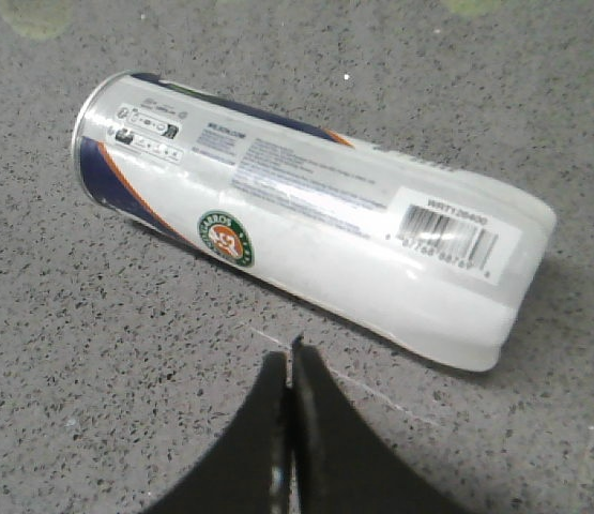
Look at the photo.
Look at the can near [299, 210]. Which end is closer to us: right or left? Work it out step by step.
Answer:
Ends: right [522, 302]; left [77, 118]
Axis, left to right (right, down, forward): x=0.87, y=0.39, z=-0.31
Result: right
